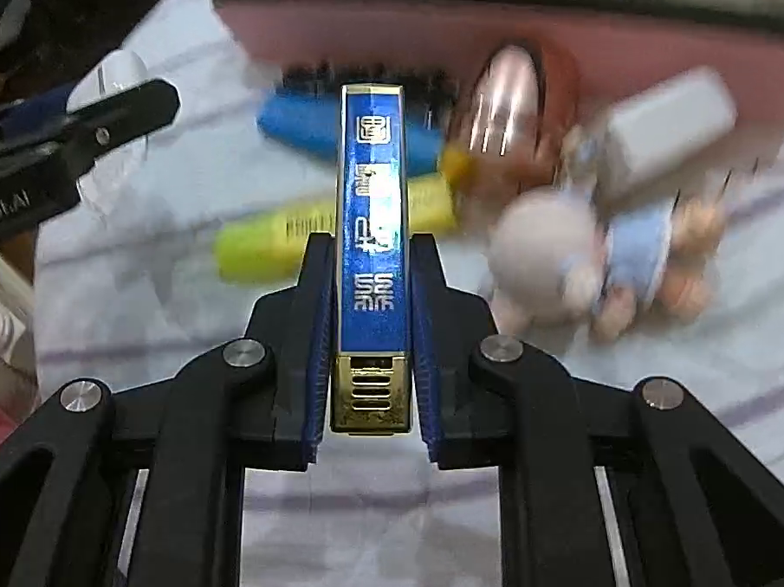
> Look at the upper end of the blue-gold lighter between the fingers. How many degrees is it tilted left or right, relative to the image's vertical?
1 degree right
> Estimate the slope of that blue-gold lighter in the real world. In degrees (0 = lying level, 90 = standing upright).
7 degrees
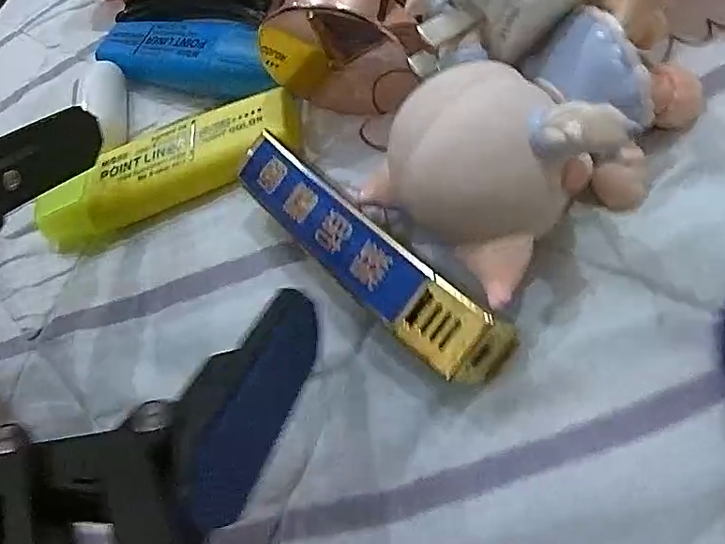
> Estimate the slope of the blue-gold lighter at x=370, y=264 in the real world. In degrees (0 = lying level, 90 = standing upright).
1 degree
